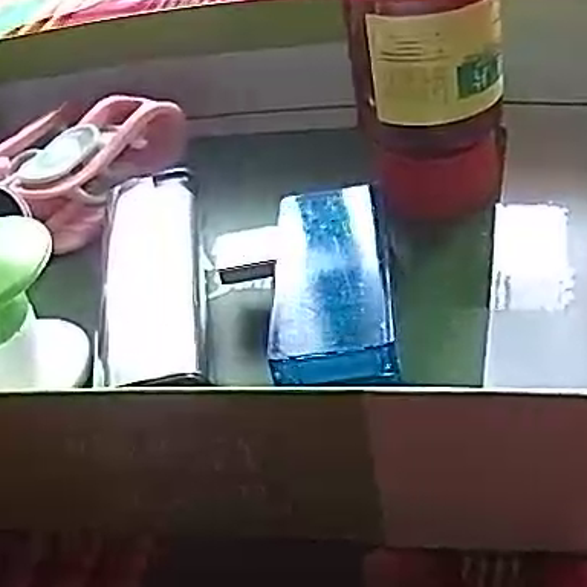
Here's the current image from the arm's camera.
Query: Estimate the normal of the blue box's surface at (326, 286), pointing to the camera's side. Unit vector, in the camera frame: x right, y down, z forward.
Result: [-0.23, -0.75, -0.62]
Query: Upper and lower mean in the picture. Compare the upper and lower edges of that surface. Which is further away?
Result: the upper edge
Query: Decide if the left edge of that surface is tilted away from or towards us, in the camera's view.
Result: away from us
